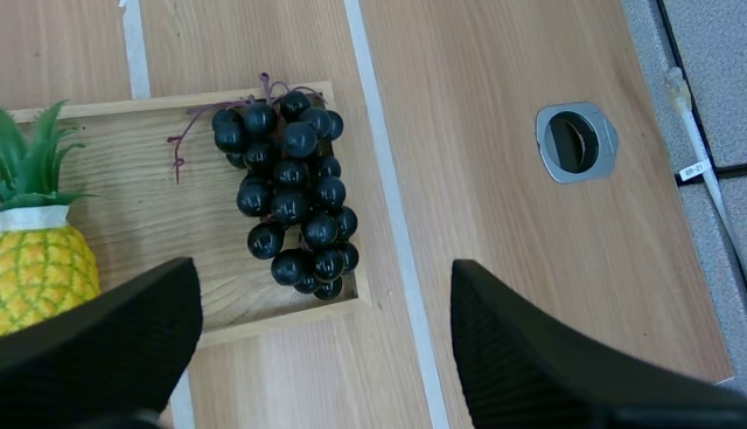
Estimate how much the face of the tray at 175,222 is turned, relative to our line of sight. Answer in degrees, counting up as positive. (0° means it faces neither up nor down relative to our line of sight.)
3

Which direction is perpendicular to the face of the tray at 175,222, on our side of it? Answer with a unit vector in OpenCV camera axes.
x=0.24, y=-0.06, z=-0.97

